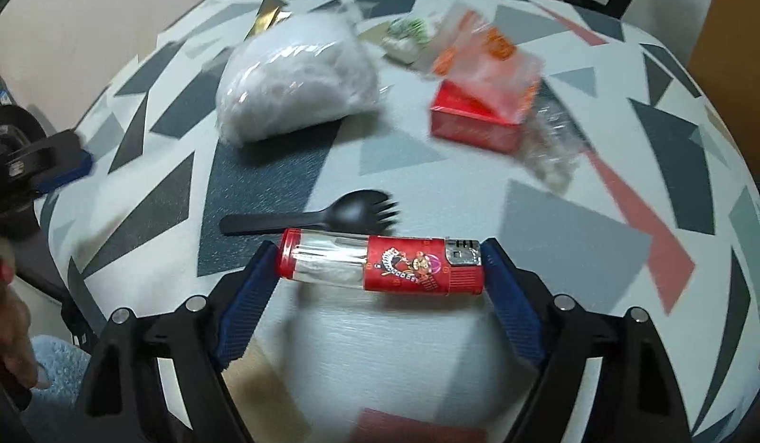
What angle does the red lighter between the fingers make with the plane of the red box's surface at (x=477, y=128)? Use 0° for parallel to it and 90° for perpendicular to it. 17°
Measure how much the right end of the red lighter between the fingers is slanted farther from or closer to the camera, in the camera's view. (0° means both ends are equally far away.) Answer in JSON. {"direction": "closer", "degrees": 5}
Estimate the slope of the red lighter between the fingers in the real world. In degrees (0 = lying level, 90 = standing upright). 1°
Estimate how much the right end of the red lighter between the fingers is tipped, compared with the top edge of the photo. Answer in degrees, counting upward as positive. -5
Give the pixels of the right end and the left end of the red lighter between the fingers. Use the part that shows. (x=484, y=269) and (x=279, y=252)
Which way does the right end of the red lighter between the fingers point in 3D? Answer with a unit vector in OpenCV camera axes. x=0.99, y=0.07, z=-0.10
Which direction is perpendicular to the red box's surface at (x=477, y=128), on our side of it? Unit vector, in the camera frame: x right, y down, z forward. x=-0.40, y=0.77, z=-0.50
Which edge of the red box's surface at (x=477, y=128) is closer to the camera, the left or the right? right
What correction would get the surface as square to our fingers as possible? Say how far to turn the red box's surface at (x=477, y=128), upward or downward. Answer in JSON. {"turn": "up", "degrees": 32}
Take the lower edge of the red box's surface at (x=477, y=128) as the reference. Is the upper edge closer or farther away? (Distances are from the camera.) closer
